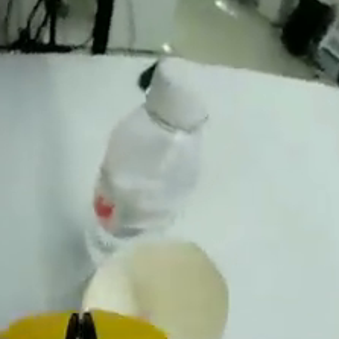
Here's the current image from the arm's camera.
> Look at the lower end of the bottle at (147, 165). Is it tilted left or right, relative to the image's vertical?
left
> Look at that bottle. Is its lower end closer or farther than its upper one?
farther
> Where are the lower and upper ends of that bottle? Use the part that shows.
(101, 266) and (188, 61)
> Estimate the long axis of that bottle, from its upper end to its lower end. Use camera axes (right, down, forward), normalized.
[-0.36, 0.76, 0.54]
